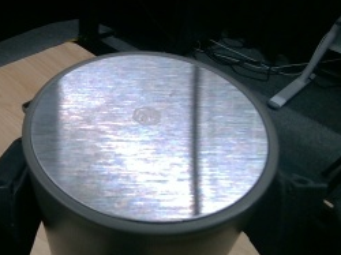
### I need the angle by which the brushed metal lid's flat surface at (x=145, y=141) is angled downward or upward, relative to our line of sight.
upward by 41°

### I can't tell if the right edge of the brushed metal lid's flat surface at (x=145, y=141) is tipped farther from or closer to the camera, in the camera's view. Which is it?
farther from the camera

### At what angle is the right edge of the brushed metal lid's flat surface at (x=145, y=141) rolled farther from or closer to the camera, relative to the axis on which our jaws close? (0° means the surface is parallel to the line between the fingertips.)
farther from the camera by 1°

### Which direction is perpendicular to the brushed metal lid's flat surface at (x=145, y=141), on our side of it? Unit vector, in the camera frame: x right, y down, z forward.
x=0.18, y=-0.68, z=-0.71

